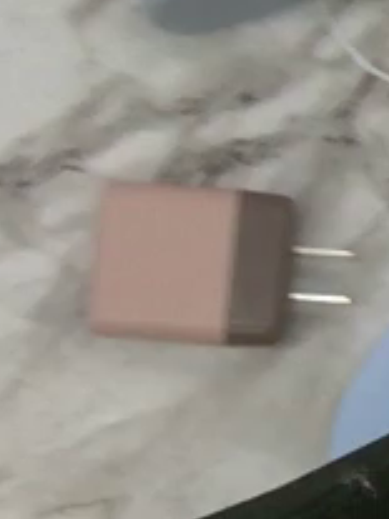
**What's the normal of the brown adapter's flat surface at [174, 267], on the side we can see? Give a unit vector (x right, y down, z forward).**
(-0.18, -0.10, -0.98)

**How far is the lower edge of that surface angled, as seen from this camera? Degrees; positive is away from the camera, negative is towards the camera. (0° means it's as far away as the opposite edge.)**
-6

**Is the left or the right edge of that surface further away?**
Left.

